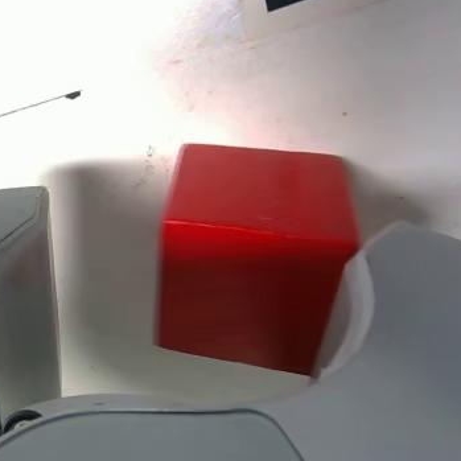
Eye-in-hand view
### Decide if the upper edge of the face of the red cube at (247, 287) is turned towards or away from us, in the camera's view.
towards

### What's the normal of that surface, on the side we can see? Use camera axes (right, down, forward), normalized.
[-0.09, 0.47, -0.88]

